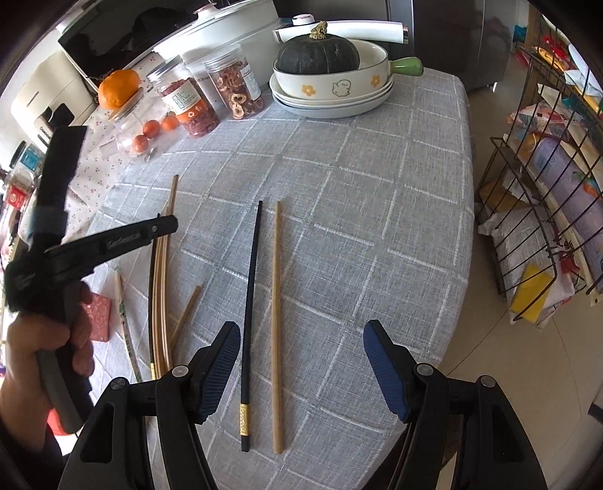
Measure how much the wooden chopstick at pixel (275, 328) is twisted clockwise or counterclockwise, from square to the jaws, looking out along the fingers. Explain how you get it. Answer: Ends: upper (278, 201); lower (279, 453)
Axis, lower to upper (right, down, forward): (-0.02, -0.92, 0.40)
Fingers: (0.00, -0.17, 0.99)
Result: Counterclockwise by 1°.
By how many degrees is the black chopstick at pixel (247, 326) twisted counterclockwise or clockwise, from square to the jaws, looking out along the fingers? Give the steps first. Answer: Ends: upper (260, 200); lower (245, 451)
Axis, lower to upper (right, down, forward): (0.03, -0.92, 0.40)
Fingers: (0.00, -0.17, 0.99)
Result: Clockwise by 2°.
